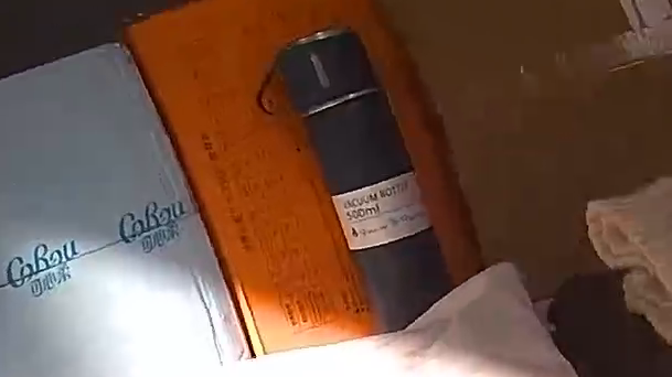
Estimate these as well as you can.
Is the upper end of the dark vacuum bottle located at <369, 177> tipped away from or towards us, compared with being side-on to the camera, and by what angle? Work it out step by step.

Ends: upper <311, 35>; lower <416, 323>
Axis, lower to upper (right, down, forward): [-0.33, -0.94, -0.06]
Result: towards by 3°

